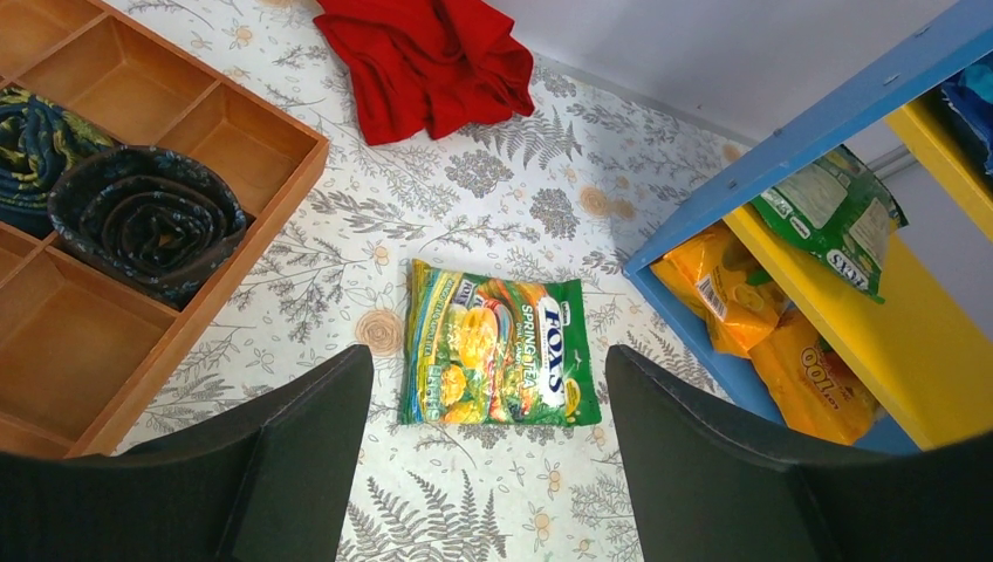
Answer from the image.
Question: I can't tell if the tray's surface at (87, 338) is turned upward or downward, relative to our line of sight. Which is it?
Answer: Up.

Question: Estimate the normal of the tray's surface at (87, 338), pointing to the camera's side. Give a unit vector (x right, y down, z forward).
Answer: x=0.41, y=-0.38, z=-0.83

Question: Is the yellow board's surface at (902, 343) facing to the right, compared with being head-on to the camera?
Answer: Yes.

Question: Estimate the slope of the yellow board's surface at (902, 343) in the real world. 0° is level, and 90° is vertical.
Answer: 1 degree.

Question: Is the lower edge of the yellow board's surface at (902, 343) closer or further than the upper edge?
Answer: Closer.

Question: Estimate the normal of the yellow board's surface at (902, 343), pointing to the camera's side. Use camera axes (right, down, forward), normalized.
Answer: x=0.40, y=-0.38, z=-0.83

